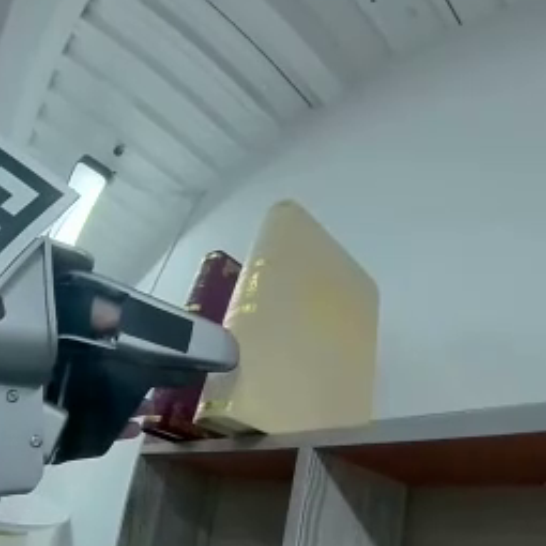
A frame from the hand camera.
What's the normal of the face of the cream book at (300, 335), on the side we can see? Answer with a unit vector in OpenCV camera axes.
[0.61, -0.42, -0.67]
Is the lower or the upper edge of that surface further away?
upper
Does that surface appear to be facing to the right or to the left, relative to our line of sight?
right
